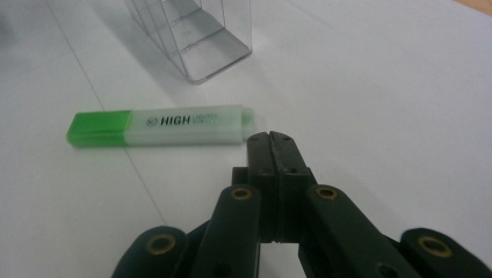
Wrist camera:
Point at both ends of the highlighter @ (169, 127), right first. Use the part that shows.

(253, 125) and (66, 130)

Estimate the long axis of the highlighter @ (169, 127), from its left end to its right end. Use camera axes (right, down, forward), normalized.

x=1.00, y=-0.03, z=-0.05

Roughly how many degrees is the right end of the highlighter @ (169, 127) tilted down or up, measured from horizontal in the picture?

up by 2 degrees

